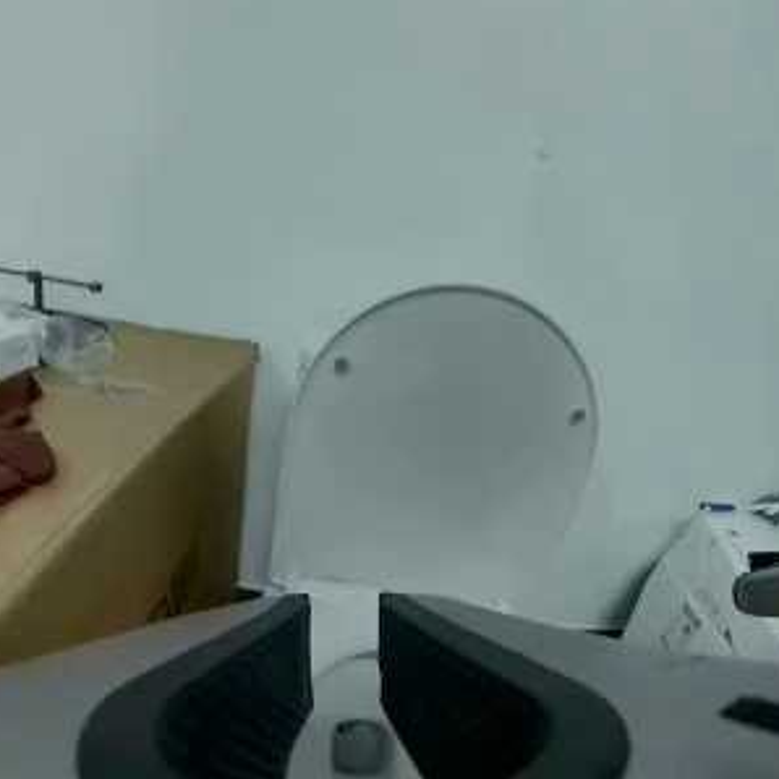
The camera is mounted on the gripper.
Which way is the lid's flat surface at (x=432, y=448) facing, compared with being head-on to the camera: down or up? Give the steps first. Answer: Normal (right, down, forward): x=0.08, y=0.23, z=-0.97
Result: Down
